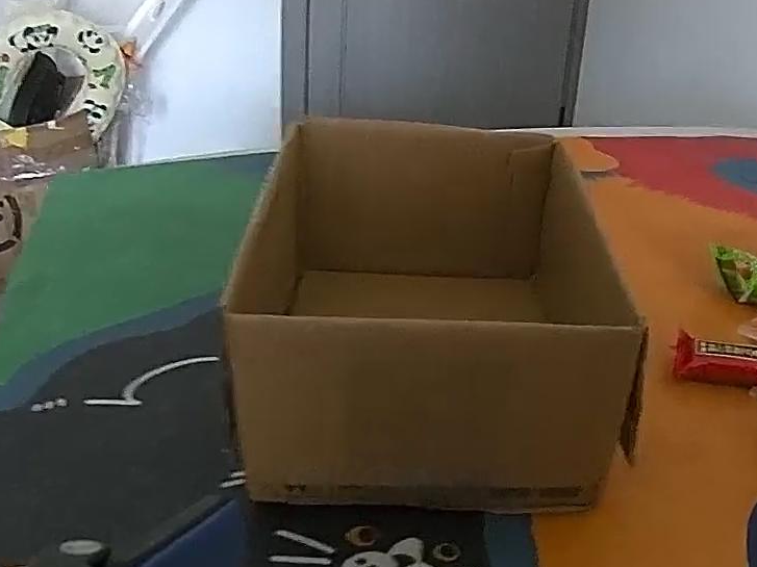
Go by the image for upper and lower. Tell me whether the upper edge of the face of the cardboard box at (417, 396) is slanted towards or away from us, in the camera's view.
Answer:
towards us
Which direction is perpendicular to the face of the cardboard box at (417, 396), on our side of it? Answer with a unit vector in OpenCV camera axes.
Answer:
x=-0.04, y=0.51, z=-0.86
